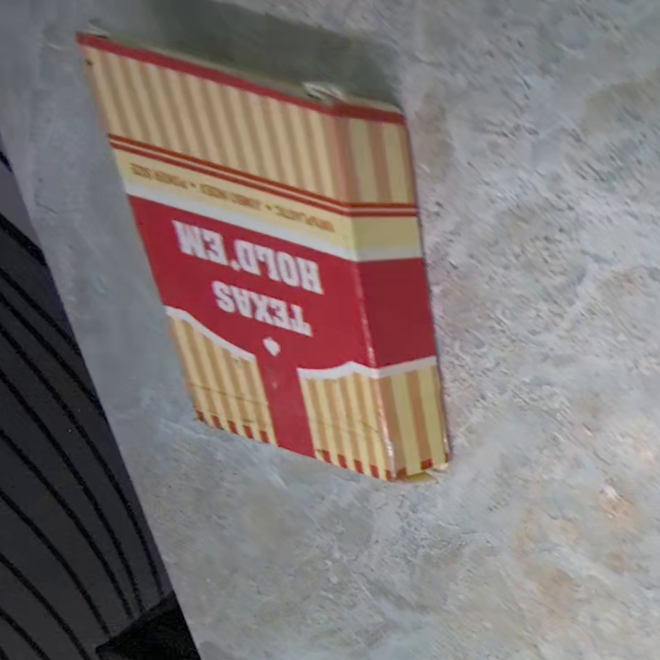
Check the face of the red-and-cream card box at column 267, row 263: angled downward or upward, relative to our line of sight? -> Down.
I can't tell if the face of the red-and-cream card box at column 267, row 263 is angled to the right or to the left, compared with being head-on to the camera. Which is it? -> Left.
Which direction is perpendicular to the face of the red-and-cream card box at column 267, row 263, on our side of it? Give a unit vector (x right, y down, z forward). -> x=-0.74, y=0.26, z=-0.62
